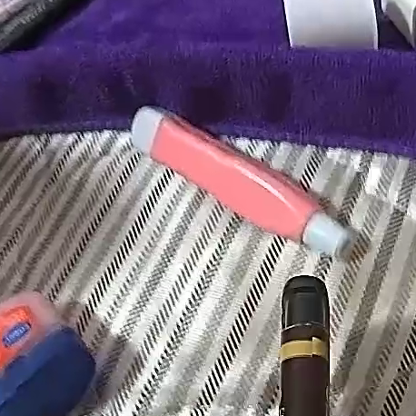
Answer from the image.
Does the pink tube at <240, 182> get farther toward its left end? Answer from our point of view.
yes
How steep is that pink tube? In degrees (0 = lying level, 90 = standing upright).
3 degrees
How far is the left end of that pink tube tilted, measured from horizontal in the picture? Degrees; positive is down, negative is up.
-31
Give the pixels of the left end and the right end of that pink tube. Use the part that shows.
<133, 118> and <346, 248>
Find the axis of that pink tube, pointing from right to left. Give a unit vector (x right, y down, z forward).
x=-0.71, y=-0.47, z=0.52
